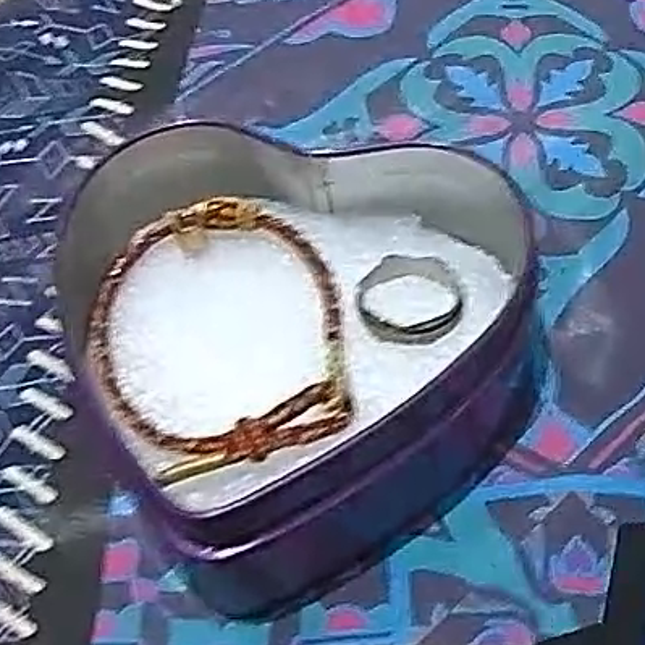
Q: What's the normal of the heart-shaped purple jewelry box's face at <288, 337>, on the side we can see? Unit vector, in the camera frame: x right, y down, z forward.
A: [-0.15, -0.67, -0.73]
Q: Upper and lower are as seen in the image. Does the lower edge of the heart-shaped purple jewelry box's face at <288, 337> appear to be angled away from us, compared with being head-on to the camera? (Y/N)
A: N
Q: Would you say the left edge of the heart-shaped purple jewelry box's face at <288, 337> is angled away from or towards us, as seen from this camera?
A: away
